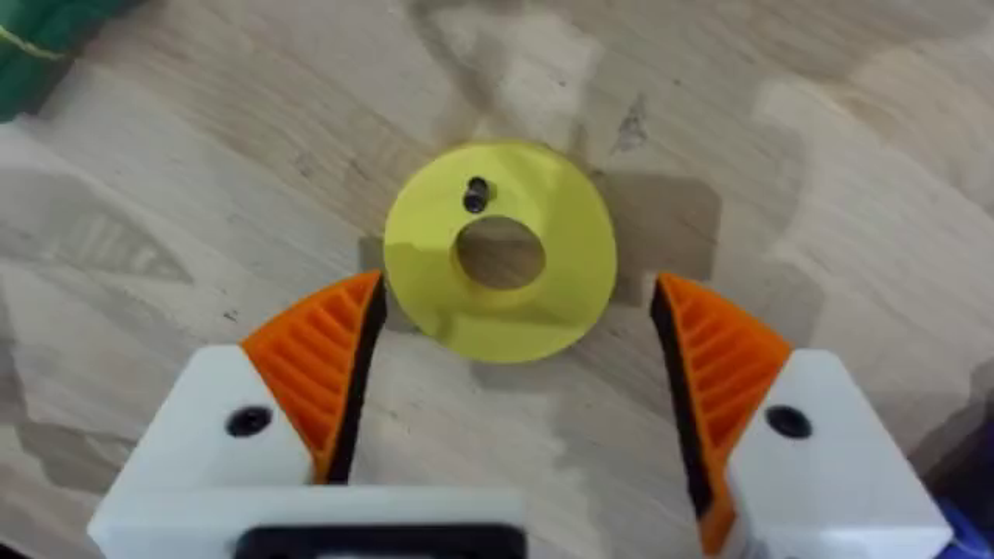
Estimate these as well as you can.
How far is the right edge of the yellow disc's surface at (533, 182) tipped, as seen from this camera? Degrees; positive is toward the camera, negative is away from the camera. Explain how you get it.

Normal (right, down, forward): x=-0.13, y=0.37, z=-0.92
Result: 4

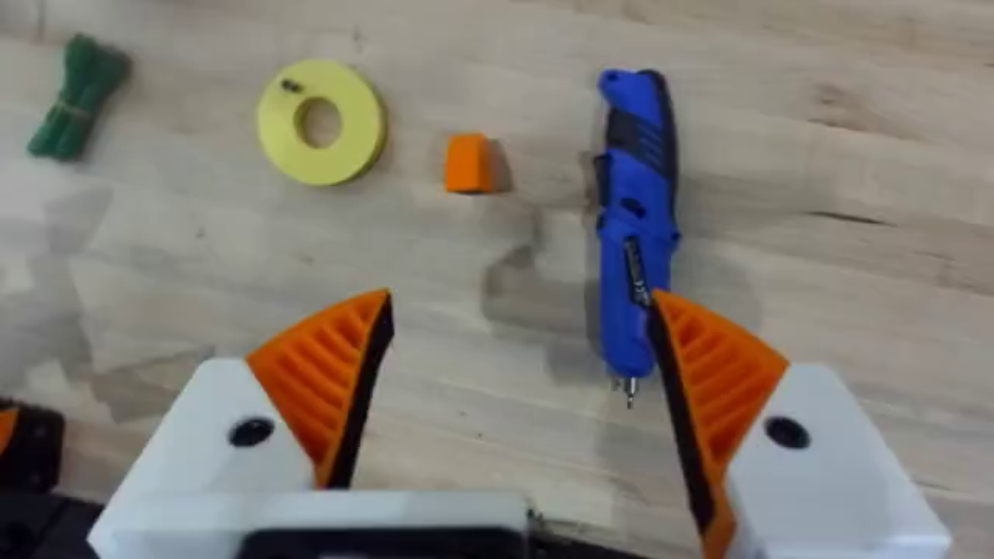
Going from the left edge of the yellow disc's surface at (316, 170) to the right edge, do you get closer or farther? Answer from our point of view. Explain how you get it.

Normal (right, down, forward): x=-0.10, y=0.12, z=-0.99
Result: Closer

